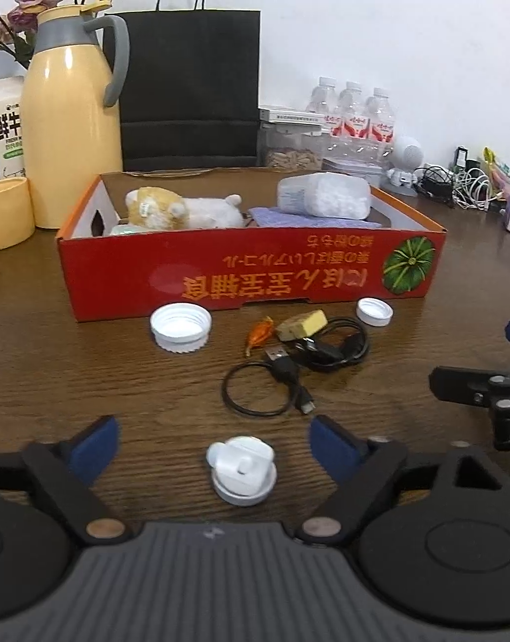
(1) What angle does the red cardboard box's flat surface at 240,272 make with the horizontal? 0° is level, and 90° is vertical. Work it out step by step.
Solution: Normal (right, down, forward): (0.24, 0.61, -0.76)
Up: (0.07, -0.82, -0.56)
Result: 87°.
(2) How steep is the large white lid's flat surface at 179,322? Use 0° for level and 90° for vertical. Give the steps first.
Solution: Normal (right, down, forward): (0.10, -0.79, -0.60)
Up: (0.07, -0.82, -0.56)
Result: 3°.
